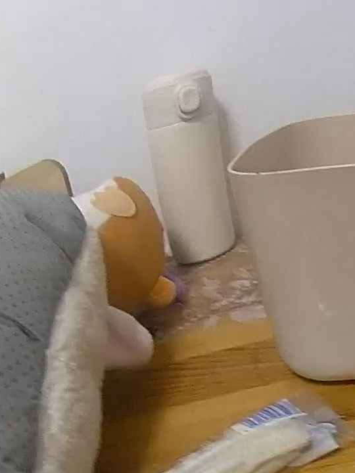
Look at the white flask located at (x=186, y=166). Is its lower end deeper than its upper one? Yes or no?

Yes.

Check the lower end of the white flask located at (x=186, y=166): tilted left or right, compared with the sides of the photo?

Right.

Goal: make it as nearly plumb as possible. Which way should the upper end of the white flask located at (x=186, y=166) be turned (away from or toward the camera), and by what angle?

Turn it 2° away from the camera.

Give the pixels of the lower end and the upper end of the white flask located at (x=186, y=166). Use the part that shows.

(x=204, y=259) and (x=176, y=73)

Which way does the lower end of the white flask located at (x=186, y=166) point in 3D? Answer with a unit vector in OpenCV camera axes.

[0.25, 0.92, 0.31]

